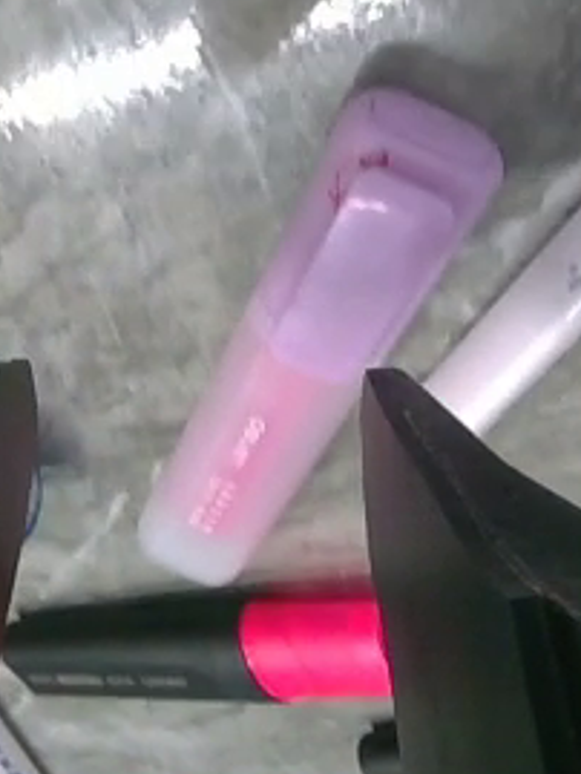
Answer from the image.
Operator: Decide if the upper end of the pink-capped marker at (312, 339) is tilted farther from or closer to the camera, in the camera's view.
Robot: Closer.
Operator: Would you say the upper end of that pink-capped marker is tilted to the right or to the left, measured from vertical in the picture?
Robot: Right.
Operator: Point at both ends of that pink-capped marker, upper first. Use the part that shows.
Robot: (441, 107) and (181, 575)
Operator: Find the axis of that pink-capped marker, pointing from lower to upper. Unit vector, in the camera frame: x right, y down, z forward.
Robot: [0.33, -0.57, -0.75]
